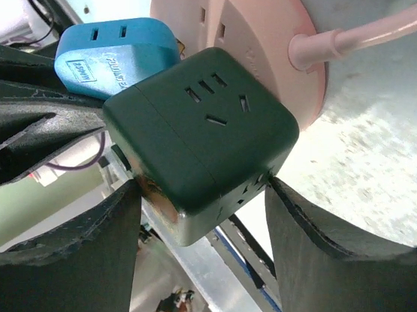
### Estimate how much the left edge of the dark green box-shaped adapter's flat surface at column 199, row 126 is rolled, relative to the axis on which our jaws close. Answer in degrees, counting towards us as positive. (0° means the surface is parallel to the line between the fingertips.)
8

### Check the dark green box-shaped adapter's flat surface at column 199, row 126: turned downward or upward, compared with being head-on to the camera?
upward

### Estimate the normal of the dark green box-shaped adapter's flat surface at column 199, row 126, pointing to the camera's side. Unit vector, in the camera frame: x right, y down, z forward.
x=0.12, y=-0.43, z=-0.89

